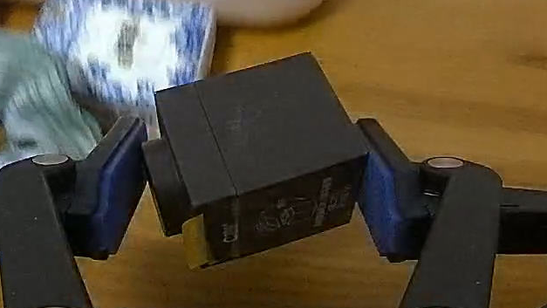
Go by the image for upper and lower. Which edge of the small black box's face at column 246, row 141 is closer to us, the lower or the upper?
the lower edge
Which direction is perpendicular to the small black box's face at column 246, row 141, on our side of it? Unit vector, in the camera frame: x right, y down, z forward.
[-0.02, -0.60, -0.80]
